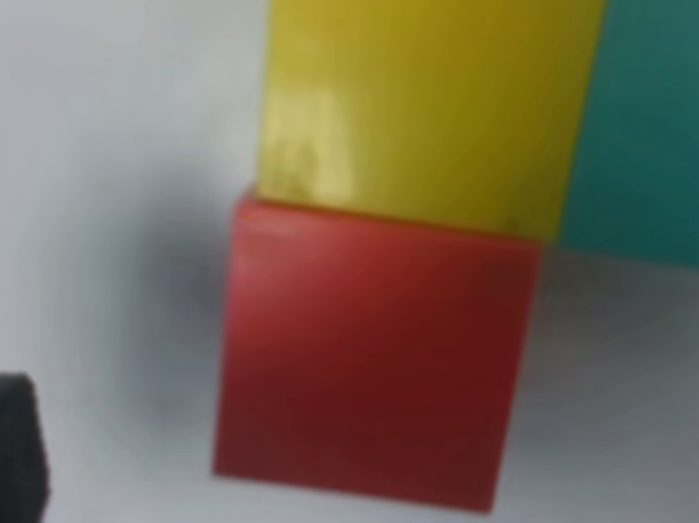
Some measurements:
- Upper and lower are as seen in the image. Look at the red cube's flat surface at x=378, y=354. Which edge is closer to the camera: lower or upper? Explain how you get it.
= Normal (right, down, forward): [-0.07, 0.26, -0.96]
Result: Upper
